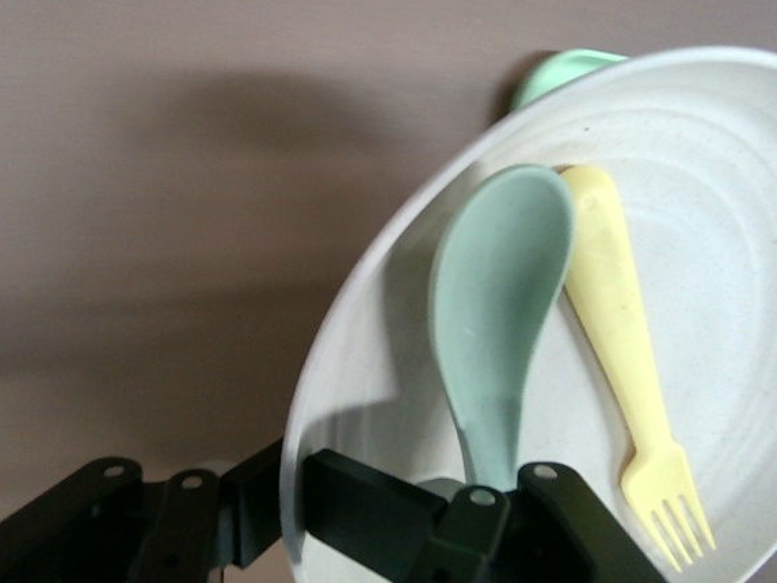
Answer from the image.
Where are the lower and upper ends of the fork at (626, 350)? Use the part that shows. (685, 570) and (578, 165)
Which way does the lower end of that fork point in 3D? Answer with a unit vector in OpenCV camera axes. [0.36, 0.83, 0.41]
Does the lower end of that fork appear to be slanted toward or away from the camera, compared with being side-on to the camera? away
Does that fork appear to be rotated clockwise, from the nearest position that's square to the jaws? no
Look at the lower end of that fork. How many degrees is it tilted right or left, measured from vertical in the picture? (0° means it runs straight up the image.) right by 15°
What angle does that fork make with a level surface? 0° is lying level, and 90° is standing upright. 5°
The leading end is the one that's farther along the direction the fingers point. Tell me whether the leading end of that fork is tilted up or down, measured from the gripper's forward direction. down
